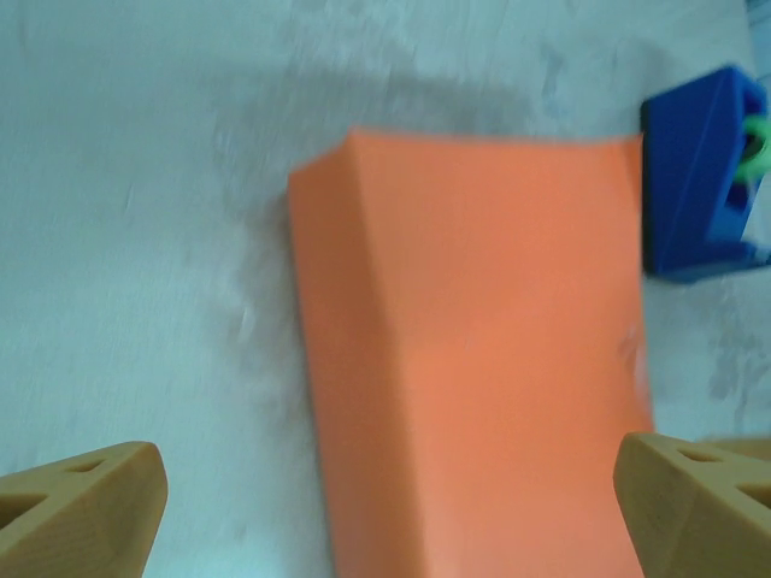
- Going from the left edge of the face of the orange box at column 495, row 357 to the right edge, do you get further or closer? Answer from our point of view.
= further
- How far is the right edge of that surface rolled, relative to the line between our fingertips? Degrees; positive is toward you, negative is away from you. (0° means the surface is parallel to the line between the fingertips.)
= -29
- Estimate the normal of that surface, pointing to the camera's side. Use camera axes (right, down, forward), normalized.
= x=0.50, y=-0.09, z=-0.86
